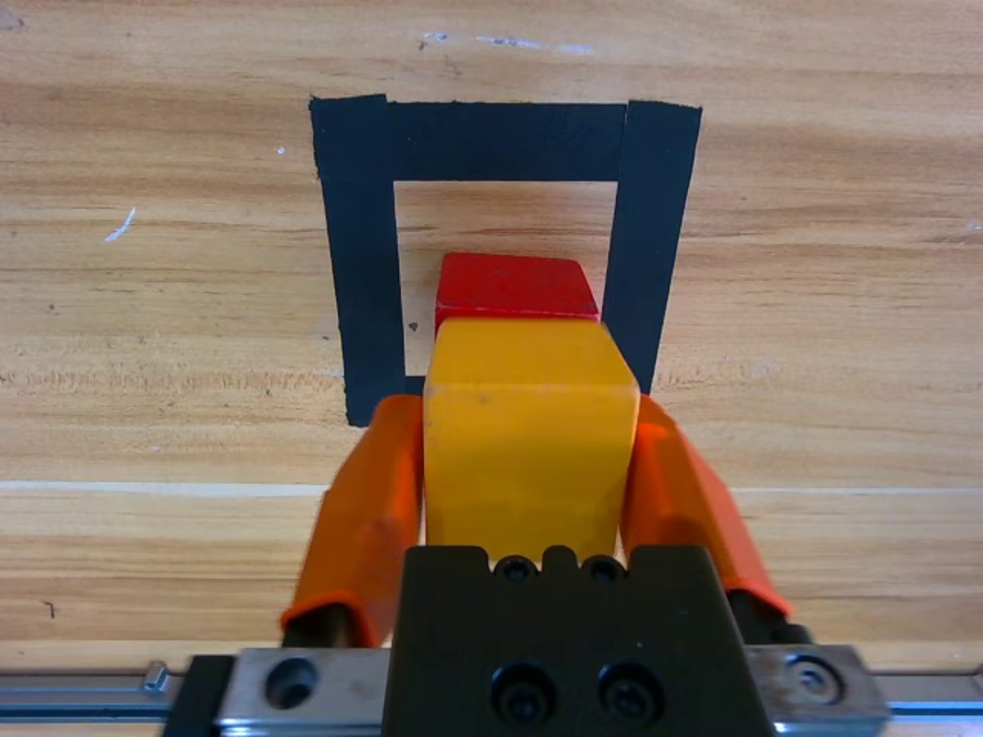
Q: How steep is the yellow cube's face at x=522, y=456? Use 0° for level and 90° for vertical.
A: 7 deg
